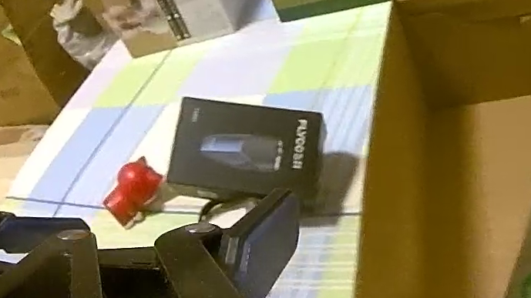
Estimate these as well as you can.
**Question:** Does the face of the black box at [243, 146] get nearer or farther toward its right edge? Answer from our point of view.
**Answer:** Nearer.

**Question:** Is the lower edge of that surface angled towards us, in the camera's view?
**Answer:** Yes.

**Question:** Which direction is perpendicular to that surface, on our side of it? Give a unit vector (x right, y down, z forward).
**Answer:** x=-0.12, y=-0.30, z=-0.95

